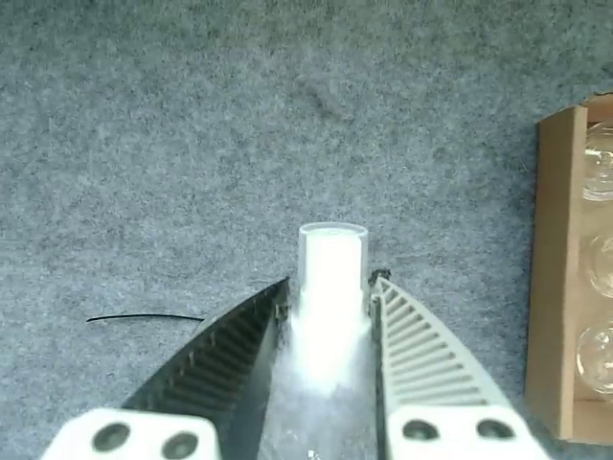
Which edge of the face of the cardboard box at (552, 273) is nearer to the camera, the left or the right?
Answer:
right
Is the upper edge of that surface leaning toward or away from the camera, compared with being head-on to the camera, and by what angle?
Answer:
toward by 2 degrees
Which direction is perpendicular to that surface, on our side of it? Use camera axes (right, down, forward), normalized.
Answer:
x=-0.99, y=0.00, z=0.10
